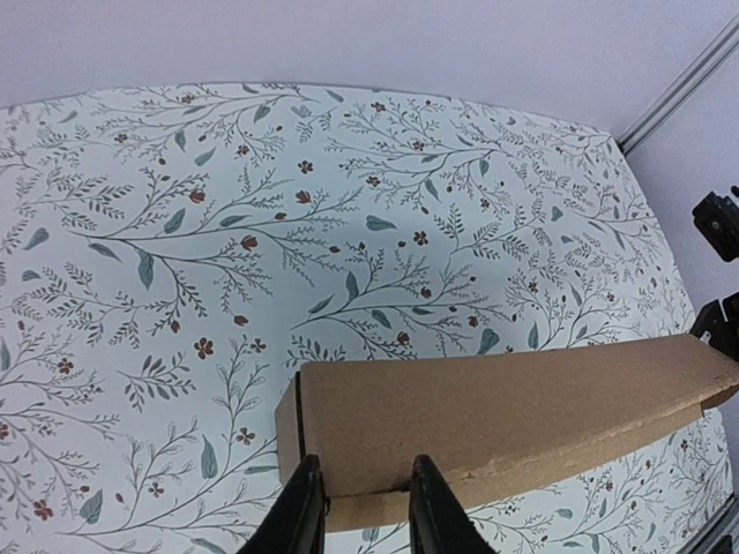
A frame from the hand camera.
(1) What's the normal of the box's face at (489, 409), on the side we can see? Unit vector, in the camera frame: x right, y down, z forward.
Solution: x=0.16, y=-0.88, z=-0.44
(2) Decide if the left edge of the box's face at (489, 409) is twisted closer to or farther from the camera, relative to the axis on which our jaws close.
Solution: closer to the camera
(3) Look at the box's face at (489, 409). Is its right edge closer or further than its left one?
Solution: further
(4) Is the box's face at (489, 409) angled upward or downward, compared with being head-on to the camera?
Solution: upward
